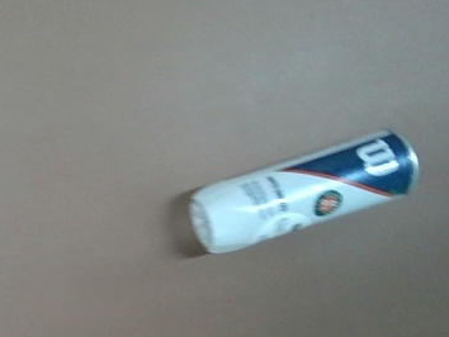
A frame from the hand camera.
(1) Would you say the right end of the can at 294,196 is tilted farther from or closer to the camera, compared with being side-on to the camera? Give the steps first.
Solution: Ends: right 416,155; left 194,230
Axis, left to right (right, down, forward): x=0.90, y=-0.29, z=0.33
Result: farther
